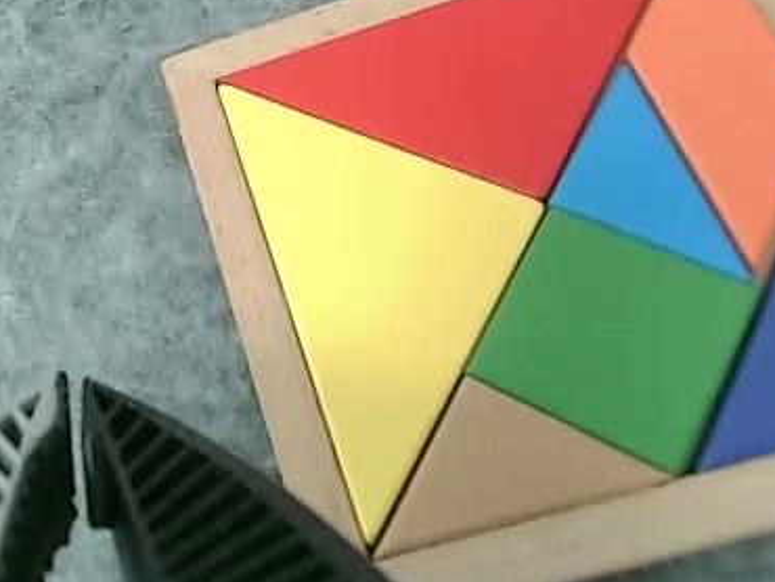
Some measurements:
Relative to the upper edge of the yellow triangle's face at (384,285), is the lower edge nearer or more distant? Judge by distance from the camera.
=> nearer
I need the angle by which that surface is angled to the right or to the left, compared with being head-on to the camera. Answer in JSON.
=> {"direction": "left", "degrees": 1}
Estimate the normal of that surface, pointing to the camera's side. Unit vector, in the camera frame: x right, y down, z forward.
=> [-0.02, -0.37, -0.93]
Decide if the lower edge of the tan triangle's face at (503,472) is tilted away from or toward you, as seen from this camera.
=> toward
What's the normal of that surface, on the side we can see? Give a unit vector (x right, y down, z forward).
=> [0.00, -0.36, -0.93]
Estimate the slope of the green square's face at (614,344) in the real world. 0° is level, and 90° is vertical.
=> 1 degree
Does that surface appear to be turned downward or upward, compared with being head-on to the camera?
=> up
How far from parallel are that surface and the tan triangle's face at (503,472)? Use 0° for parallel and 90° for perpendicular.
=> 1 degree
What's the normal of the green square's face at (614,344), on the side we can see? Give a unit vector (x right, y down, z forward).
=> [0.01, -0.38, -0.92]
